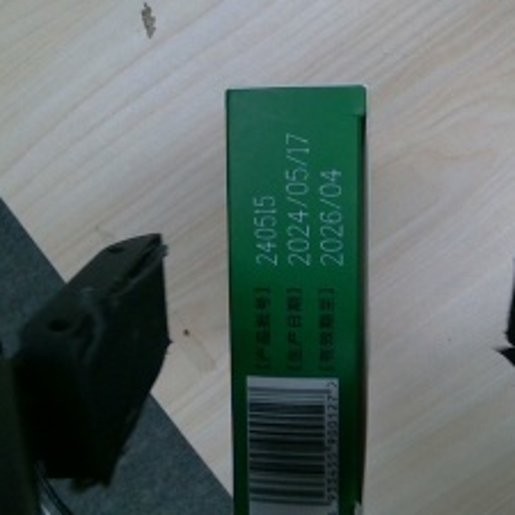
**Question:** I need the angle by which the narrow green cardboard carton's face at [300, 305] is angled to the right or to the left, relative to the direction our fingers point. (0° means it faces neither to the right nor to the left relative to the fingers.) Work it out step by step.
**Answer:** Normal (right, down, forward): x=-0.17, y=0.13, z=-0.98
Fingers: x=0.07, y=-0.33, z=0.94
Result: left by 6°

